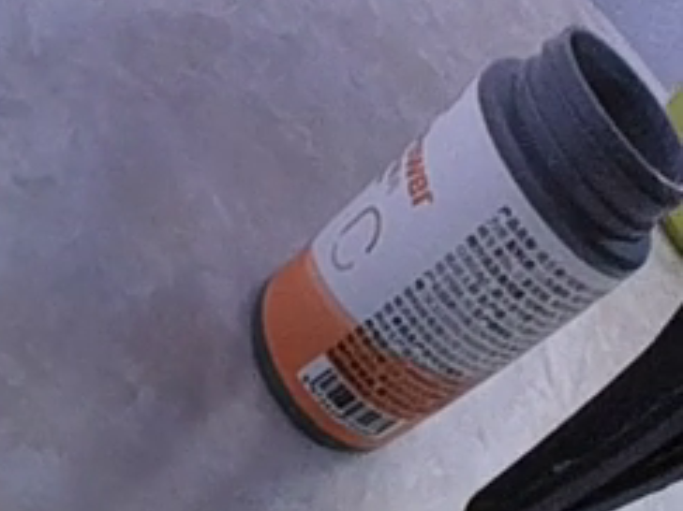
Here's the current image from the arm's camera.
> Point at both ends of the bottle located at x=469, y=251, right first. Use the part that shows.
x=650, y=87 and x=277, y=399
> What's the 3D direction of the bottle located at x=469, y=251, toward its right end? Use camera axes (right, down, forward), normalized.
x=0.67, y=-0.55, z=-0.50
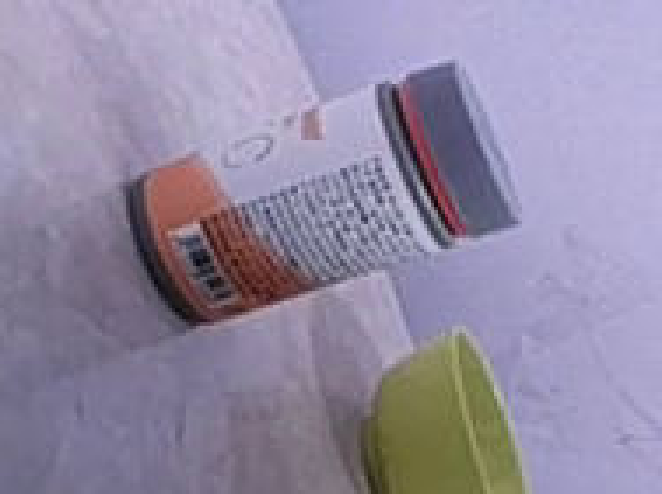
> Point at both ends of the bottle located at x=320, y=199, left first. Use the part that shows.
x=147, y=269 and x=495, y=135
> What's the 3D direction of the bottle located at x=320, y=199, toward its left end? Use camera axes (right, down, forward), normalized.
x=-0.90, y=0.36, z=0.24
